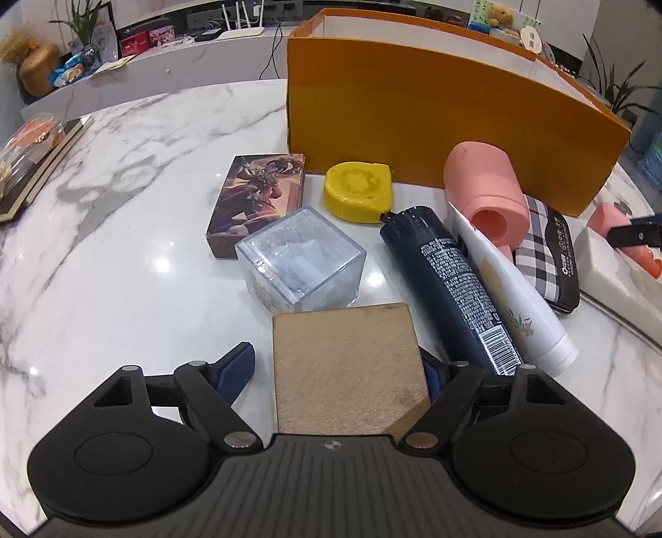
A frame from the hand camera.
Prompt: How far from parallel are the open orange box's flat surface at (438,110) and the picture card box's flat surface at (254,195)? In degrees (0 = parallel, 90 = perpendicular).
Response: 90 deg

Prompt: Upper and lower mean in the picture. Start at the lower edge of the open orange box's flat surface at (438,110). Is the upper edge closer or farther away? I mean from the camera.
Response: Closer

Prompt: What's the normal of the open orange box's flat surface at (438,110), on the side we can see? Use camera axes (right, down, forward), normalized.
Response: [-0.10, 0.81, -0.57]

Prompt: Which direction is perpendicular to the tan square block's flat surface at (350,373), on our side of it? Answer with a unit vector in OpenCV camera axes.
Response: [-0.06, -0.52, -0.85]

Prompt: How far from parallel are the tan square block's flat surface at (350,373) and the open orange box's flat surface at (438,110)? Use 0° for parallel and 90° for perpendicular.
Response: 86 deg

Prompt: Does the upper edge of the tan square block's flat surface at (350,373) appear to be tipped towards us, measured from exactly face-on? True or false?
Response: False

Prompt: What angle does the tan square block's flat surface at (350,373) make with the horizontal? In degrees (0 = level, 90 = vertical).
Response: 7 deg

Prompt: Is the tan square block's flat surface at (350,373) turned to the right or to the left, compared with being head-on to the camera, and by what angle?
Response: 0 deg

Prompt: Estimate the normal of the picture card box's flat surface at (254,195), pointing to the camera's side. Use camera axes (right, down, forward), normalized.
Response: [0.03, -0.57, -0.82]

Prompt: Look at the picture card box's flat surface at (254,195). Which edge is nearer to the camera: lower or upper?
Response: The lower edge

